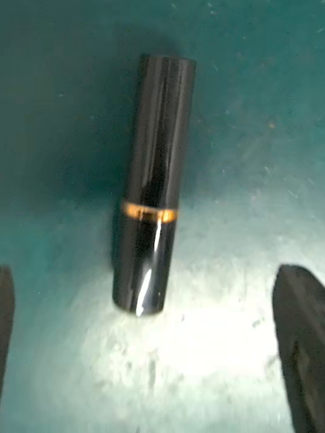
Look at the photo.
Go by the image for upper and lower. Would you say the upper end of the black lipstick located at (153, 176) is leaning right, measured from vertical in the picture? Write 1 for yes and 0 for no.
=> 1
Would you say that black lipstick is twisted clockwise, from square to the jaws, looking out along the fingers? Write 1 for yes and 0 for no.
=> 1
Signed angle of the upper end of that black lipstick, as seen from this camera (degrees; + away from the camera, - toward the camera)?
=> -11
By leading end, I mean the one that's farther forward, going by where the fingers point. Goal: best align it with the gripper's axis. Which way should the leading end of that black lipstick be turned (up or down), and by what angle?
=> turn it 59° down
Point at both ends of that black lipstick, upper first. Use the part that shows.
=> (170, 55) and (132, 315)
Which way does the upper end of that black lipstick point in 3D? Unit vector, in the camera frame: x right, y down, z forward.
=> [0.16, -0.95, -0.26]
